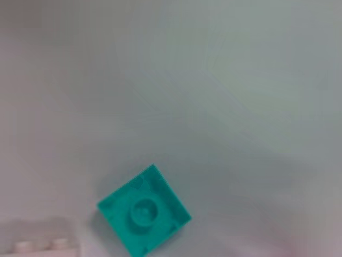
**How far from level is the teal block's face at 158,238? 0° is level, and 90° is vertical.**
1°

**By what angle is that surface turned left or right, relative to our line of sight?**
4° right

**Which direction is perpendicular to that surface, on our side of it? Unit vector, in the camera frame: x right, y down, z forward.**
(0.09, -0.19, -0.98)

